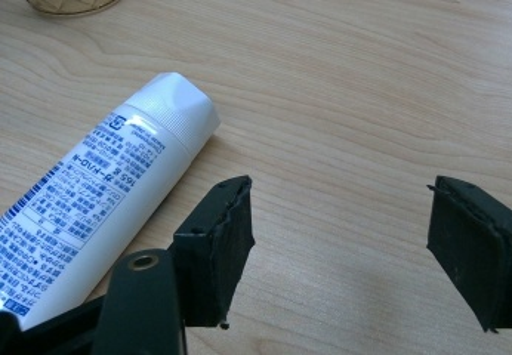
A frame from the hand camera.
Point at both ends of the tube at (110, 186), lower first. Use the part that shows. (1, 322) and (191, 83)
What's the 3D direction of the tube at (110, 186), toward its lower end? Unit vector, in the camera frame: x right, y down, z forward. (-0.50, 0.83, -0.26)
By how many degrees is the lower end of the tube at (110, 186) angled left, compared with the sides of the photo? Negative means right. 39
